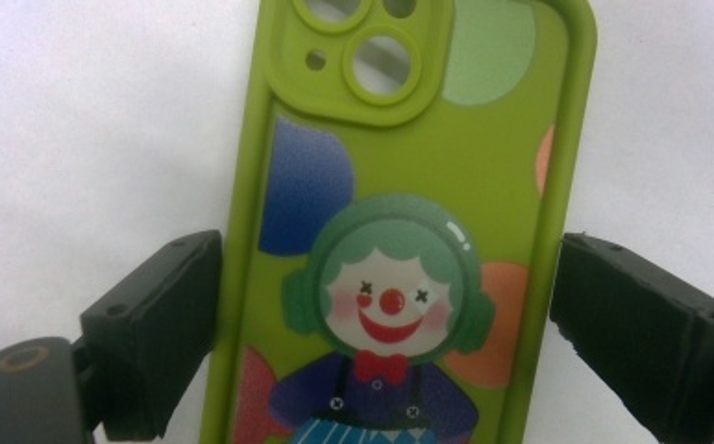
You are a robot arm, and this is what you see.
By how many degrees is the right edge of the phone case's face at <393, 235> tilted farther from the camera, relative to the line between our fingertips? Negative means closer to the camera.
4

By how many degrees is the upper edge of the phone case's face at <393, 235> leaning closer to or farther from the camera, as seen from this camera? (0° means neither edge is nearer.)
Closer to the camera by 6 degrees.

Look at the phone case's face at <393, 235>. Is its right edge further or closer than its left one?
Further.

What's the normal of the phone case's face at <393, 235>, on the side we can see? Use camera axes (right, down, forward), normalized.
x=0.08, y=0.07, z=-0.99

